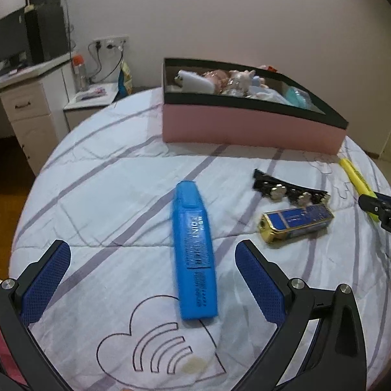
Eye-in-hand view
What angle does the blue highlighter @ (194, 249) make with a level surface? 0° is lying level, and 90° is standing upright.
1°

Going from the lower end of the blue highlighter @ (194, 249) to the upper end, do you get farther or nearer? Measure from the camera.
Farther

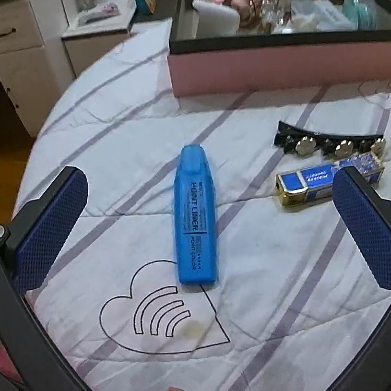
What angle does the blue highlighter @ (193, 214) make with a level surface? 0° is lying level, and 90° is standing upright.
1°

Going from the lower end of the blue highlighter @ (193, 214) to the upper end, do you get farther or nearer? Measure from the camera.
Farther

